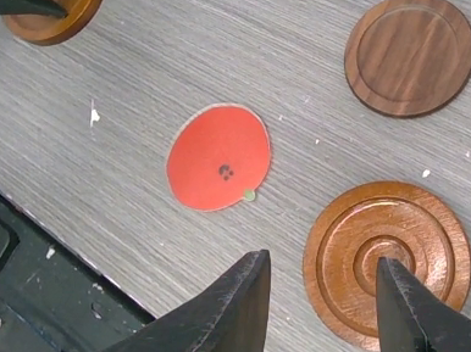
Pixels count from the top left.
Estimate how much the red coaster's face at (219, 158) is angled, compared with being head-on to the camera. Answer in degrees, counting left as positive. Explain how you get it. Normal (right, down, forward): [-0.44, -0.21, -0.87]
Result: 29
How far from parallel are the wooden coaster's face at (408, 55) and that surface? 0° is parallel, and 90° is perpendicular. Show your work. Normal (right, down, forward): [-0.45, -0.21, -0.87]
Other normal: [-0.44, -0.21, -0.87]
Result: 0°
